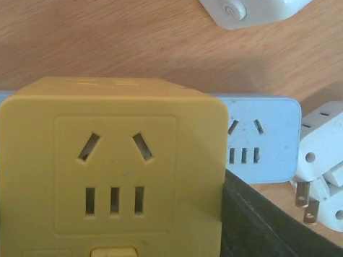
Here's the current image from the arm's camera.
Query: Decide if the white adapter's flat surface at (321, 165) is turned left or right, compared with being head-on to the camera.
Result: right
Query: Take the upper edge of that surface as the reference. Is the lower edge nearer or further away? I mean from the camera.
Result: further away
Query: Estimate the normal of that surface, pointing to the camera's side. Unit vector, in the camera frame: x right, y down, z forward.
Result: (0.31, 0.24, -0.92)
